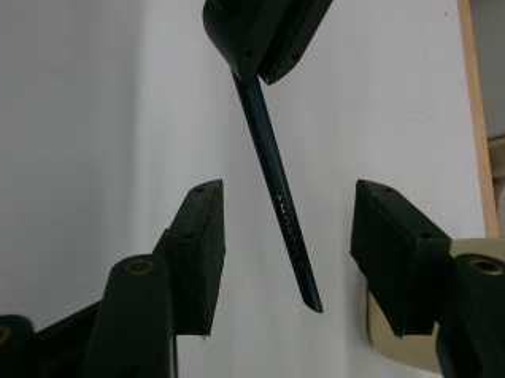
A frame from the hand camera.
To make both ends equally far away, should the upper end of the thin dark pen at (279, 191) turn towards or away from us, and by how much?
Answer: 0 degrees.
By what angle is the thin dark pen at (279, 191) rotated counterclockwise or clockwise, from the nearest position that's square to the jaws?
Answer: Counterclockwise by 18 degrees.
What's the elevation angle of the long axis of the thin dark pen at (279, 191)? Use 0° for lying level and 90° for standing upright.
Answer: 2 degrees.
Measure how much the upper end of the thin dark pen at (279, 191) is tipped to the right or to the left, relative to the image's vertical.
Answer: To the left by 16 degrees.
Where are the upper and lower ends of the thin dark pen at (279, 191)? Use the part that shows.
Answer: (244, 72) and (315, 313)
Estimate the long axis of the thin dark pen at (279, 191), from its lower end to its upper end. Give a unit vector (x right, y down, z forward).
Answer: x=-0.28, y=-0.96, z=0.03
